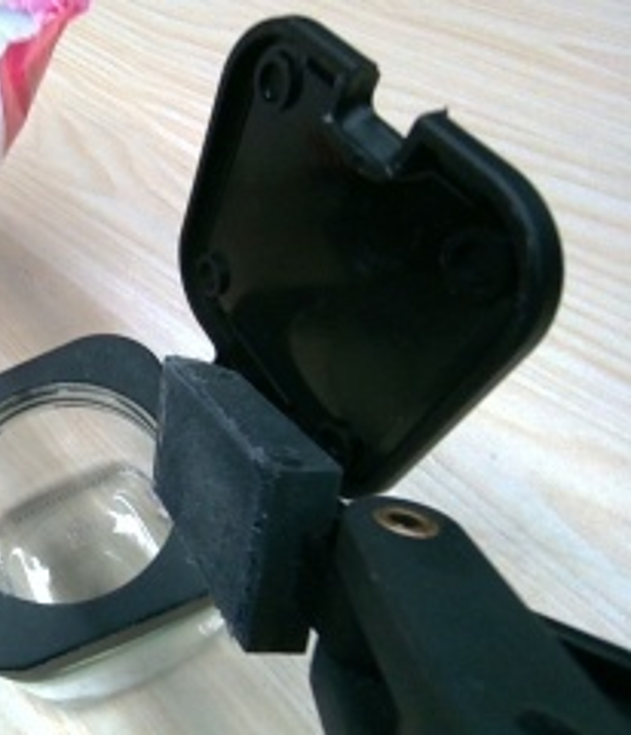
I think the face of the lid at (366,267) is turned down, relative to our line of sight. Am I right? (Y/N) Y
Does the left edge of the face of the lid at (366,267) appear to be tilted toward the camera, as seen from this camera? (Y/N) N
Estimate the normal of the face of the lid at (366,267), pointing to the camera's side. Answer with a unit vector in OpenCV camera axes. [-0.81, 0.28, -0.52]
